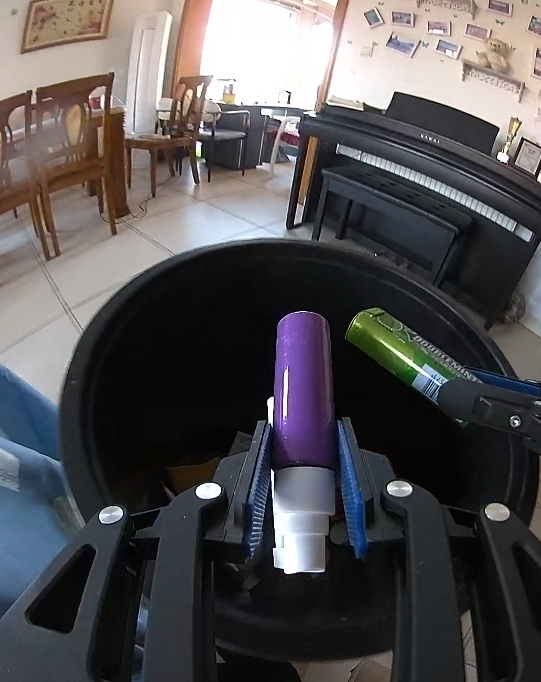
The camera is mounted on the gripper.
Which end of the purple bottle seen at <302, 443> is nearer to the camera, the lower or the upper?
lower
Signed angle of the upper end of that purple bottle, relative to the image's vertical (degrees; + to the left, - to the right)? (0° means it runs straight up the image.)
0
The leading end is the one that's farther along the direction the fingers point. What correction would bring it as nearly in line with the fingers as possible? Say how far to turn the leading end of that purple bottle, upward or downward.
turn it down by 37°
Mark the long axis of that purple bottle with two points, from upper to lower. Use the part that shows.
<303, 311> and <301, 573>
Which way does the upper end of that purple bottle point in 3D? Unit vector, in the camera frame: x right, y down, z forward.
[0.07, -0.78, 0.63]
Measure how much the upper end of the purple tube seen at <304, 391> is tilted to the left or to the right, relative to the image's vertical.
right by 2°
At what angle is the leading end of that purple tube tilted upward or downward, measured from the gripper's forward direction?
up by 36°
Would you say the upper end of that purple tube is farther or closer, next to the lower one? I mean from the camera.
farther
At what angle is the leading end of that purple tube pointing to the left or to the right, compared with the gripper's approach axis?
right by 2°
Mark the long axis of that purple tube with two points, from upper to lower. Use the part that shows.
<306, 311> and <301, 470>
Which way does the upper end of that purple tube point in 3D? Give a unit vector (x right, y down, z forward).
[0.09, -0.77, 0.64]
